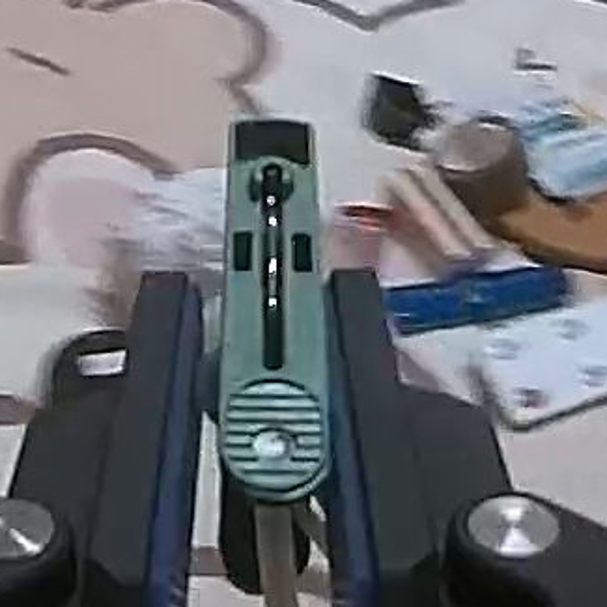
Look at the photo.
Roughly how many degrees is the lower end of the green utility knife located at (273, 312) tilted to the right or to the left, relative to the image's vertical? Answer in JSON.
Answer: {"direction": "none", "degrees": 0}
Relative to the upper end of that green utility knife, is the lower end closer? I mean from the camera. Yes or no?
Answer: yes
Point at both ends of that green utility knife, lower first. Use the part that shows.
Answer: (271, 505) and (274, 118)
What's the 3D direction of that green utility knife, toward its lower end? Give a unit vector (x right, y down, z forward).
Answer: (0.02, 0.70, -0.71)
